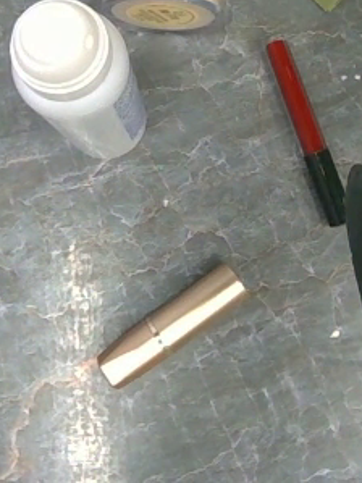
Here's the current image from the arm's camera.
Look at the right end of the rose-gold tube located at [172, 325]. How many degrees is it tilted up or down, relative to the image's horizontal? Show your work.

Ends: right [237, 277]; left [104, 375]
Result: 37 degrees up

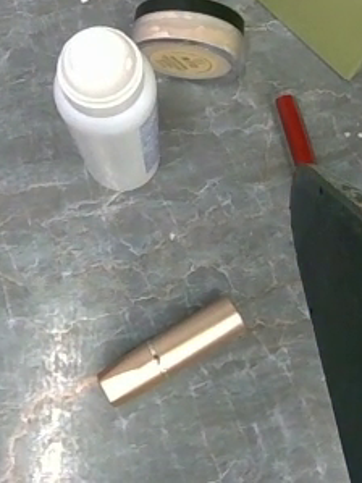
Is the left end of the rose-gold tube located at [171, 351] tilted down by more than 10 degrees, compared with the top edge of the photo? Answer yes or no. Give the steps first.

Ends: left [103, 392]; right [238, 311]
Result: yes

